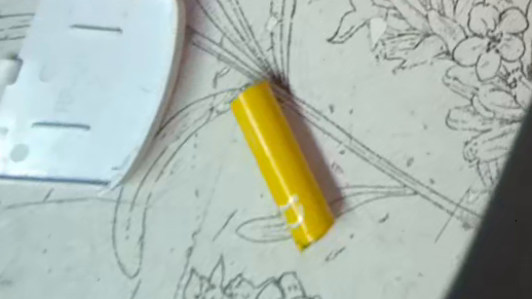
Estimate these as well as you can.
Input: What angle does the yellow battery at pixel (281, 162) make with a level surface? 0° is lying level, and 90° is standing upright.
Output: 1 deg
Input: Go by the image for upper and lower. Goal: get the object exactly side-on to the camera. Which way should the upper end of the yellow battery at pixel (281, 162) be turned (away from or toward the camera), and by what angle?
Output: Turn it toward the camera by 3 deg
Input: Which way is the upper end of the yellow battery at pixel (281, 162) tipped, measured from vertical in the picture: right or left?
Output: Left
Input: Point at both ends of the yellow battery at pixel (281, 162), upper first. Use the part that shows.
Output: (247, 88) and (318, 239)
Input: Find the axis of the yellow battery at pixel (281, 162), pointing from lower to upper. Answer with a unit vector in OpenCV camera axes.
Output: x=-0.51, y=-0.86, z=0.07
